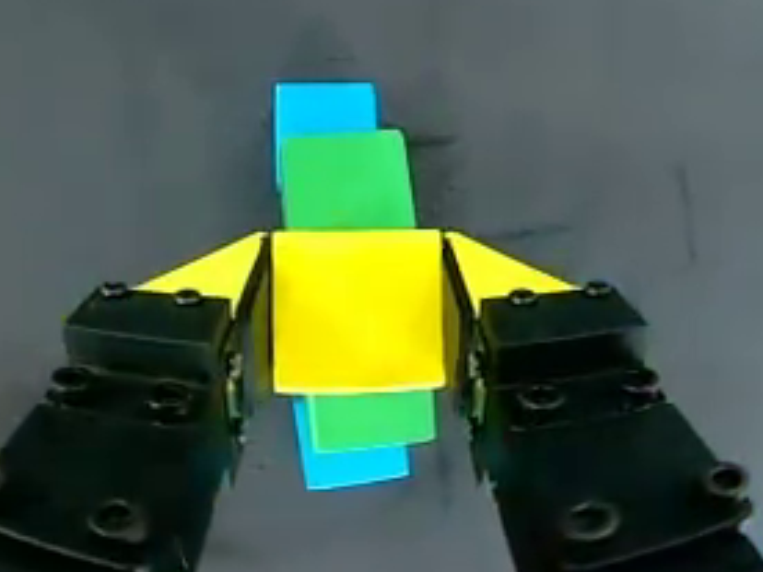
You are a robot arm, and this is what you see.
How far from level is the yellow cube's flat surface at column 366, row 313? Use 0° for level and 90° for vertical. 12 deg
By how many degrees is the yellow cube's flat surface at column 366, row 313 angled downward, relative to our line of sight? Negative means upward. -4
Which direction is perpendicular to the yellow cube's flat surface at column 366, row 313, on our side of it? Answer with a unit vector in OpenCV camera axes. (0.02, -0.12, -0.99)
